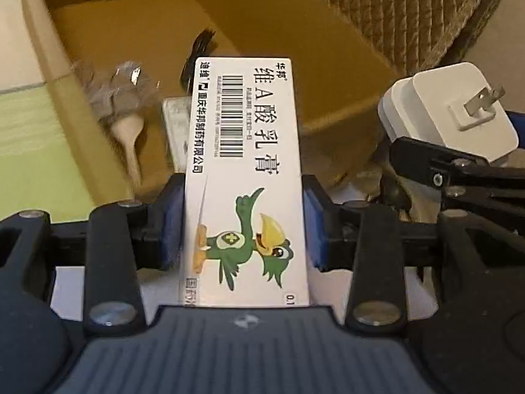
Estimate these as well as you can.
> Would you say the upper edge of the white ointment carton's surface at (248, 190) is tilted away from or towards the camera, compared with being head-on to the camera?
Away
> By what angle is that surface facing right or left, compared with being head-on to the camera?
0°
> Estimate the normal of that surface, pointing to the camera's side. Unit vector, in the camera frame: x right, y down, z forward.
x=0.02, y=-0.45, z=-0.89
